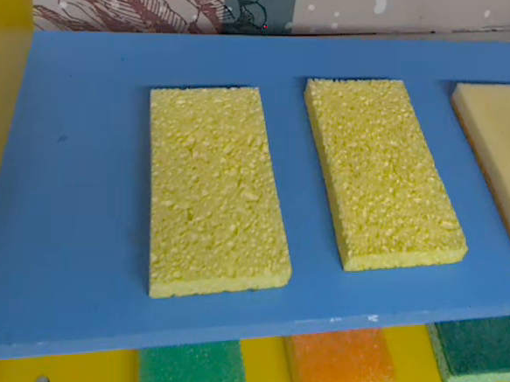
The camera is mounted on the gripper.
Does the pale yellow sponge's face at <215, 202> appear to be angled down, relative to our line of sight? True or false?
False.
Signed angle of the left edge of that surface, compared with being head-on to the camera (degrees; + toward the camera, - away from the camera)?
8
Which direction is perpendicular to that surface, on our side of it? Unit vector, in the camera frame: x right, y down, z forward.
(0.16, -0.55, -0.82)
